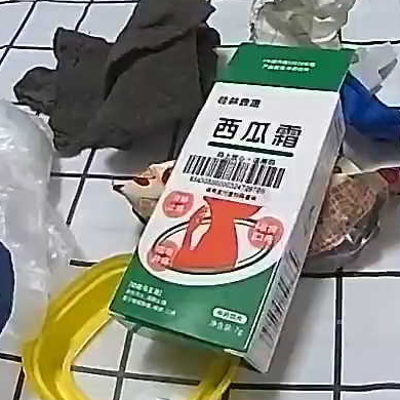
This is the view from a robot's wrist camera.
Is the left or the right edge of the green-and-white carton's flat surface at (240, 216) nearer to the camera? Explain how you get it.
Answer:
Normal (right, down, forward): x=-0.33, y=-0.50, z=-0.80
Result: the right edge
